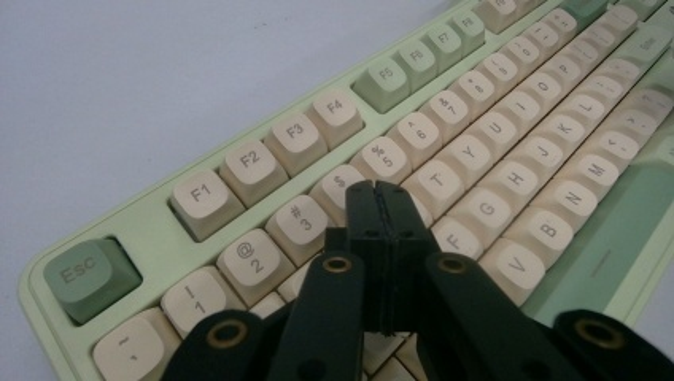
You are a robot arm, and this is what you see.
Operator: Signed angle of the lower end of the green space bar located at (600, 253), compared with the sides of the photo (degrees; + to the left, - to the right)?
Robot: 38
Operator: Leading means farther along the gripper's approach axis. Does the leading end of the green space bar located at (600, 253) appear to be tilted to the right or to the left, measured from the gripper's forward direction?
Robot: Right
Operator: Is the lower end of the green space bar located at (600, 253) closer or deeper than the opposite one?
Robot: Closer
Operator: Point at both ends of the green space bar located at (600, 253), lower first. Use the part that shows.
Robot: (543, 326) and (665, 170)
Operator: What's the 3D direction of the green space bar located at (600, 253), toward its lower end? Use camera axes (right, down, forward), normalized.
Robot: x=-0.76, y=0.53, z=-0.38
